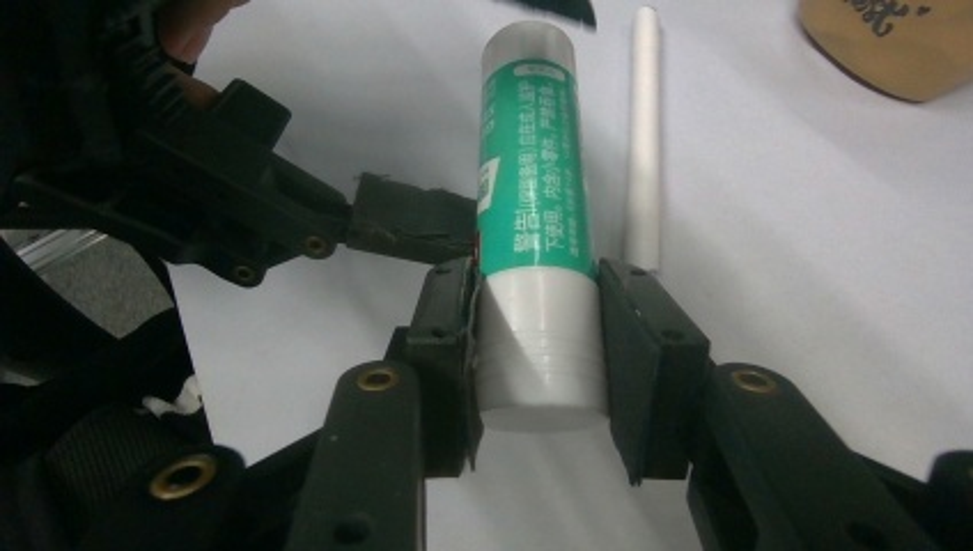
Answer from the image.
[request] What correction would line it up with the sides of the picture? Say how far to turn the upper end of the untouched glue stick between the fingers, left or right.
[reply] turn it right by 2 deg
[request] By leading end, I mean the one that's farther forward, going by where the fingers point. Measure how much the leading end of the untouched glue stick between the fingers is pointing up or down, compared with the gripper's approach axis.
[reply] up by 46 deg
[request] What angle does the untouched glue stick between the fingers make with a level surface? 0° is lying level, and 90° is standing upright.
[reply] 1 deg
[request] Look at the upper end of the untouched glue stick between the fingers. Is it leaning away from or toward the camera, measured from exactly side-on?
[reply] away from the camera
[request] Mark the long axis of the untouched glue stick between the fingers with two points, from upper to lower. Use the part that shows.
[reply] (525, 21) and (541, 430)
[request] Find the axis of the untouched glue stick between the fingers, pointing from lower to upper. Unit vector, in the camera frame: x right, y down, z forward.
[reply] [0.01, -0.90, 0.44]
